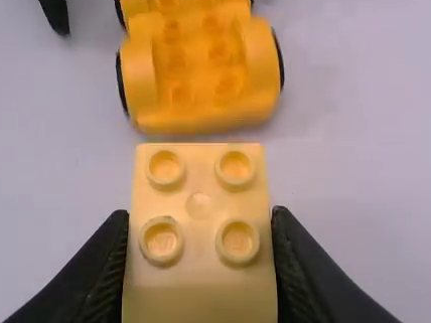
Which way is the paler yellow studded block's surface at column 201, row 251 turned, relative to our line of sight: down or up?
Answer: Up.
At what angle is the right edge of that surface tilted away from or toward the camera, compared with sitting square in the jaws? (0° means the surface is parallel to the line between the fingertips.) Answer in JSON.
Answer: {"direction": "away", "degrees": 1}
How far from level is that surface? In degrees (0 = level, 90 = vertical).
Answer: 4 deg.
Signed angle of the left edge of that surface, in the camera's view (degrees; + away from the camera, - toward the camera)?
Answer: -1
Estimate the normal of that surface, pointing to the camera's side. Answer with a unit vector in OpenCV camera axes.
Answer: [0.04, -0.37, -0.93]
